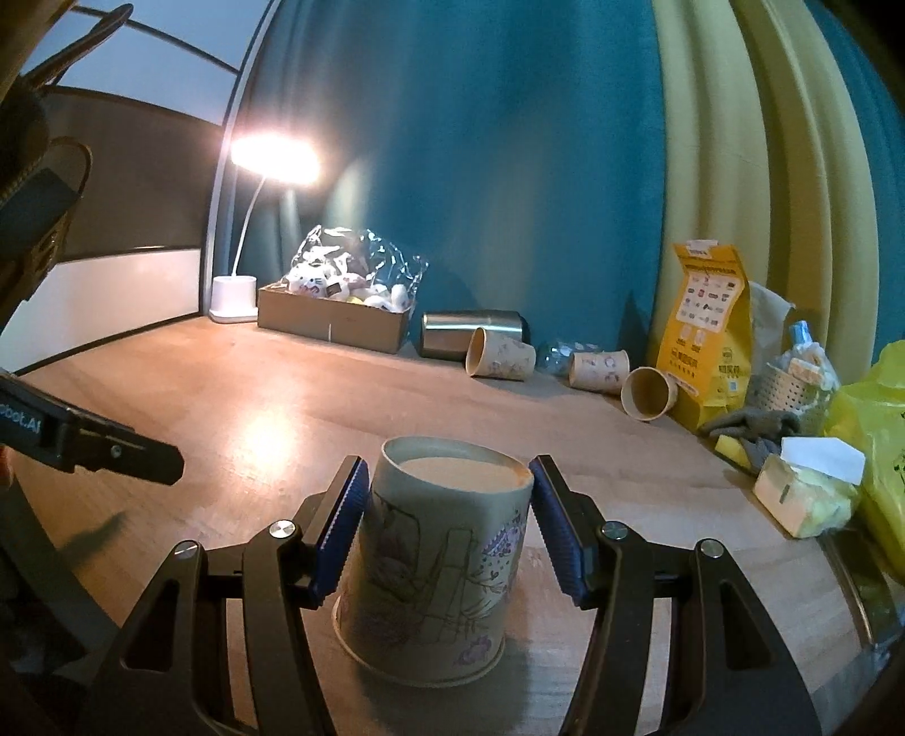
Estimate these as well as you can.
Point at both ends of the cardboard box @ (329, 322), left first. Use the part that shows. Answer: (255, 306) and (405, 338)
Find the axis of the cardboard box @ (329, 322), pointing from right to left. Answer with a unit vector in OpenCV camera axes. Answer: [-0.97, -0.23, -0.03]
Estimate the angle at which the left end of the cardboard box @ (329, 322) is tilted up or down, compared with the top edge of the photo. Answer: up by 12 degrees
